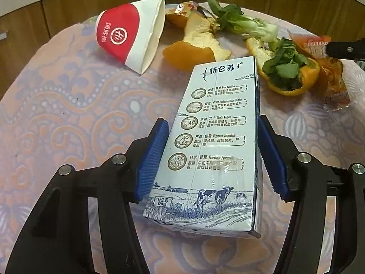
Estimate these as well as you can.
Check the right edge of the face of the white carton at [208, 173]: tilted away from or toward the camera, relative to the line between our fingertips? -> Toward the camera
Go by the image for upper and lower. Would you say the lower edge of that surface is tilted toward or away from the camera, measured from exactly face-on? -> Toward the camera
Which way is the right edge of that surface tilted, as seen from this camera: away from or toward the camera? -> Toward the camera
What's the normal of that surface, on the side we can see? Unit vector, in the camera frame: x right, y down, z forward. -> [-0.35, -0.61, -0.71]
